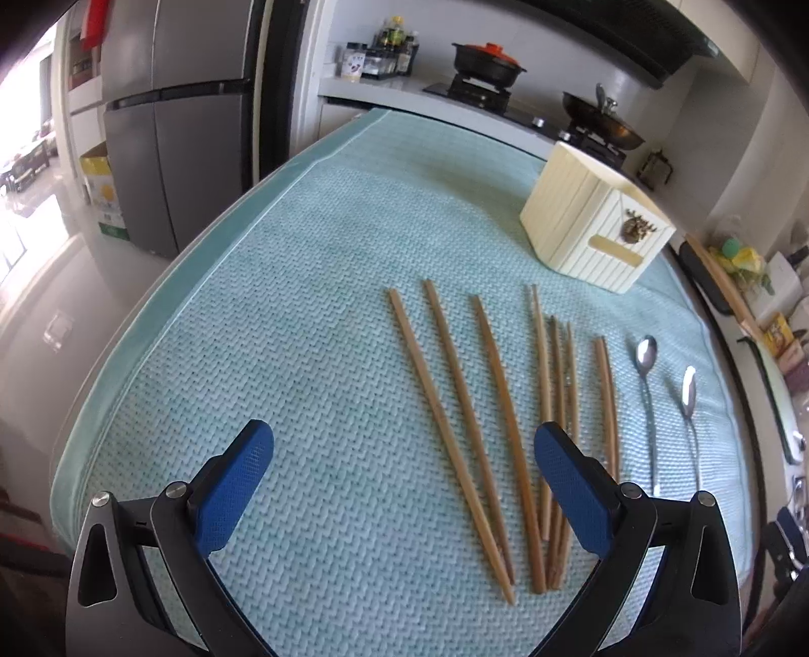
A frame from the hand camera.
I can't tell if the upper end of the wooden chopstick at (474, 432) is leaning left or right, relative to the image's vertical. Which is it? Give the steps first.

Ends: upper (427, 279); lower (513, 584)
Result: Left

